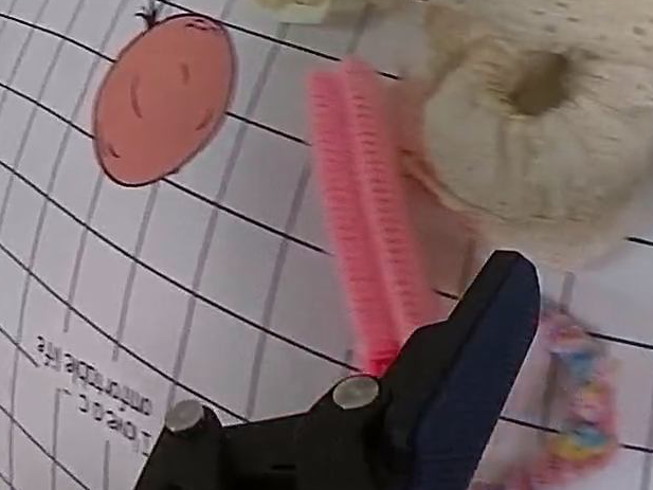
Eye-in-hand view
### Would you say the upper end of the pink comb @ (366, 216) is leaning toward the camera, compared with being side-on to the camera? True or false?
false

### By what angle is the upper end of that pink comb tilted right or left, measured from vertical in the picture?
left by 13°

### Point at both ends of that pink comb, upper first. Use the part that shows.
(339, 60) and (409, 368)

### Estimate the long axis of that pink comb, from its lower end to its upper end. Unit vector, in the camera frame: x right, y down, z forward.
x=-0.19, y=-0.94, z=0.27

